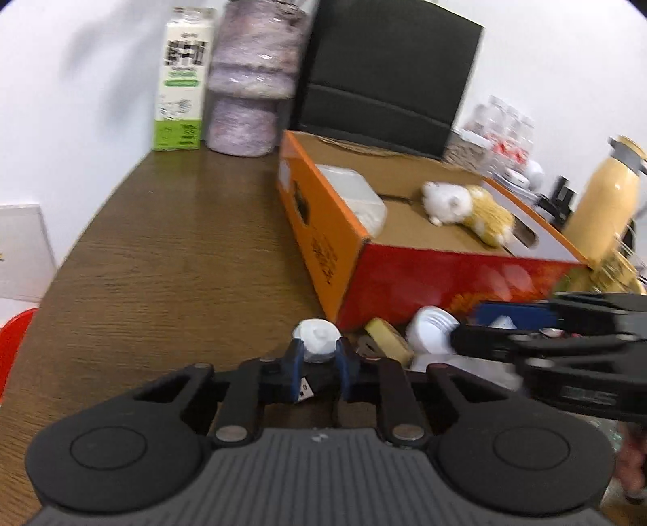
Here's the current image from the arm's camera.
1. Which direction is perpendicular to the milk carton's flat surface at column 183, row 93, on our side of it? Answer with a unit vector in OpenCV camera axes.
[0.41, 0.60, -0.69]
